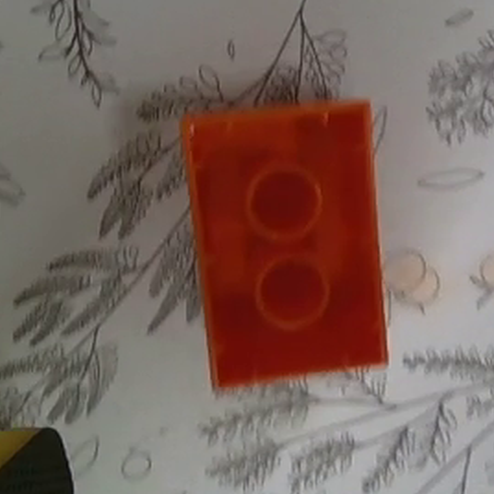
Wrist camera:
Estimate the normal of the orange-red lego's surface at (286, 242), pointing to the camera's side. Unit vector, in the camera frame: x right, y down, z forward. (0.05, 0.25, -0.97)
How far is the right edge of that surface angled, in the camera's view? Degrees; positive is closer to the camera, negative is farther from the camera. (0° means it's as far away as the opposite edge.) -6
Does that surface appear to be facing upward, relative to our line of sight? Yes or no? no
